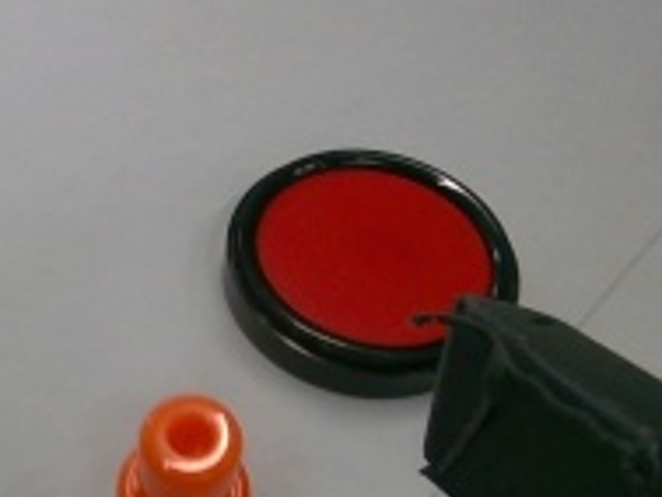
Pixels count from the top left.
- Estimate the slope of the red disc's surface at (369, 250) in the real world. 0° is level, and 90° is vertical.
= 2°
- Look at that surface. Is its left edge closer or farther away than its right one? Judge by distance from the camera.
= Closer
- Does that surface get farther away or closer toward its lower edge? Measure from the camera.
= Closer
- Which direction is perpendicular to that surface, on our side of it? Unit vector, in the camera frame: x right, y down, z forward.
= x=0.22, y=-0.65, z=-0.73
